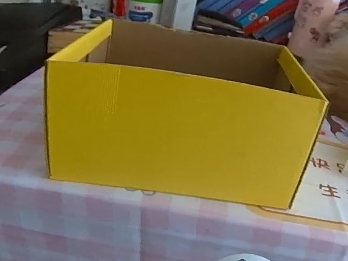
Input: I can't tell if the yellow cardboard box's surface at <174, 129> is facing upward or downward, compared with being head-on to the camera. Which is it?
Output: down
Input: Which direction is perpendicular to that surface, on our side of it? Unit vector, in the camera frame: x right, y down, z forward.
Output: (-0.08, 0.44, -0.90)
